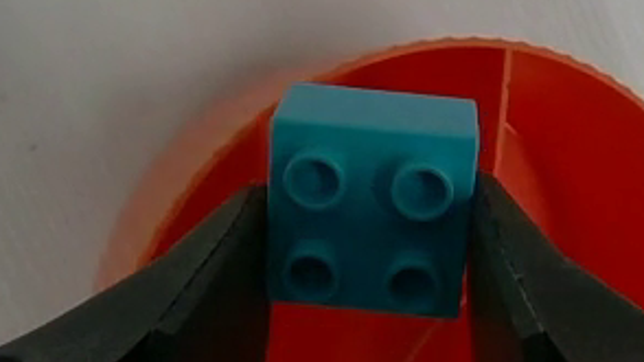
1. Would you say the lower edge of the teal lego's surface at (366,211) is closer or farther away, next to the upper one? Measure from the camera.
farther away
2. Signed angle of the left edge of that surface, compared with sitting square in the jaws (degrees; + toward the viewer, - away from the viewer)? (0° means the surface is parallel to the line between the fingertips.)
-3
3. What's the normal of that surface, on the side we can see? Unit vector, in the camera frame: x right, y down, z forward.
x=-0.15, y=0.32, z=-0.94
